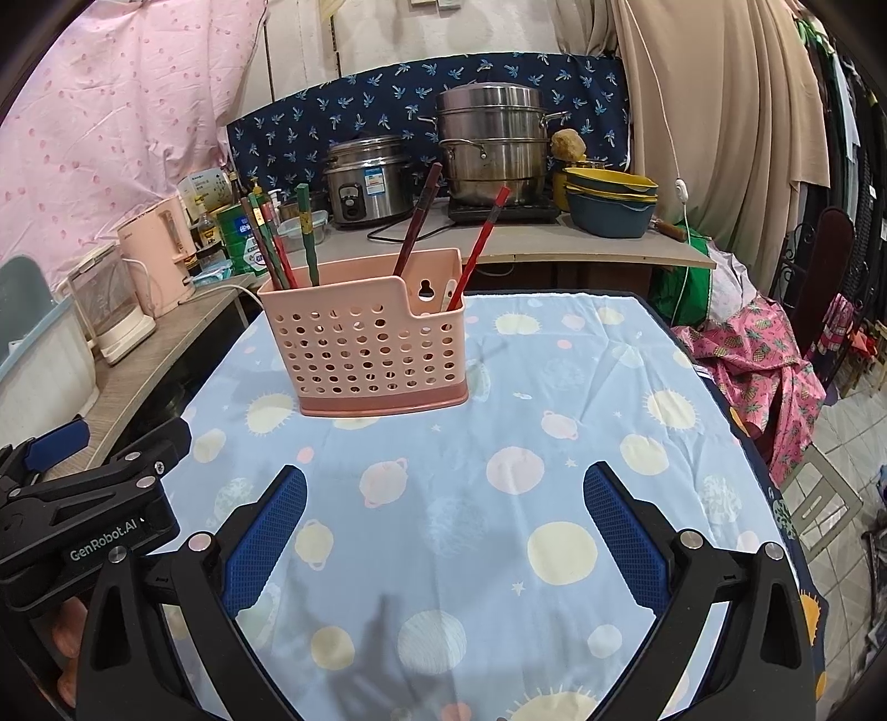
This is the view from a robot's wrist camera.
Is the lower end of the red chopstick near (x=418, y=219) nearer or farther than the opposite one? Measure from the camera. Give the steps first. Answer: Ends: lower (x=397, y=276); upper (x=440, y=163)
Axis, upper to lower (right, down, forward): [-0.35, 0.76, 0.54]
Result: Farther.
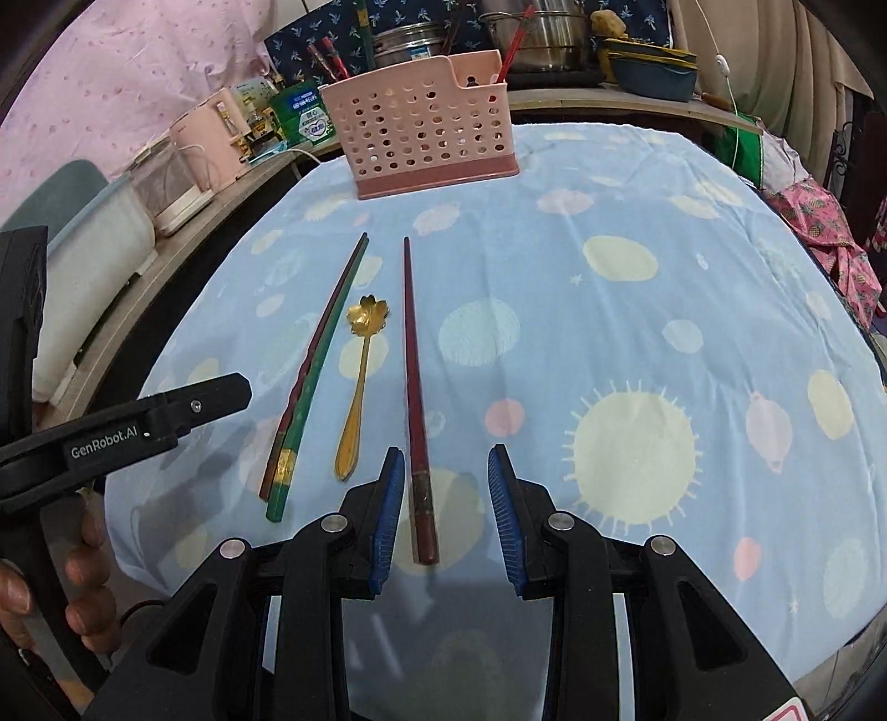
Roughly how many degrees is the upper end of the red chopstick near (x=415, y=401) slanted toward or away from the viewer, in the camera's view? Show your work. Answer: Ends: upper (x=406, y=237); lower (x=428, y=565)
Axis, lower to upper (right, down, forward): [-0.10, -0.75, 0.65]
Result: Away by 44 degrees.
